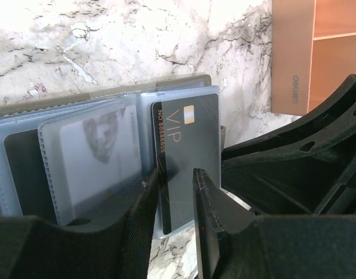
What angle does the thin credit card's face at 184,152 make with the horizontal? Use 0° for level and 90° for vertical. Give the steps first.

Normal (right, down, forward): (0.68, 0.16, -0.71)
Up: (0.75, 0.16, -0.64)
Result: 6°

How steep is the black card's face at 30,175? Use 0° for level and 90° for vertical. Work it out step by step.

Normal (right, down, forward): (0.67, 0.14, -0.73)
Up: (0.75, 0.16, -0.64)
Result: 7°

